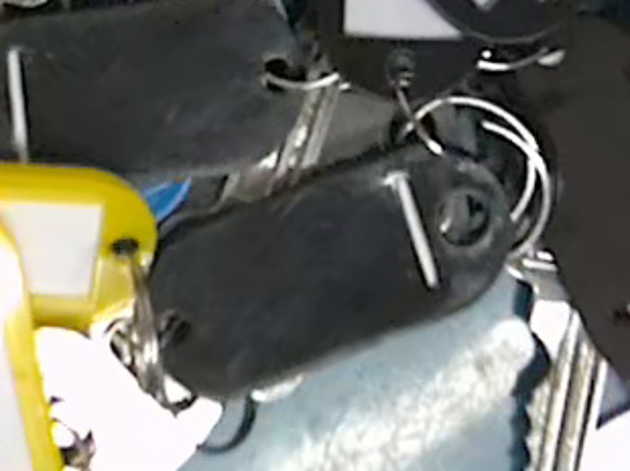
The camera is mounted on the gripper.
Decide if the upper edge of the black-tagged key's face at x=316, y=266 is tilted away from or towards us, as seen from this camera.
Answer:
towards us
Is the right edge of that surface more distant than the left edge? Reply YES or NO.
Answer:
YES
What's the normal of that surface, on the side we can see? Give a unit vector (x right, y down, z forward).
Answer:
(0.24, 0.23, -0.94)
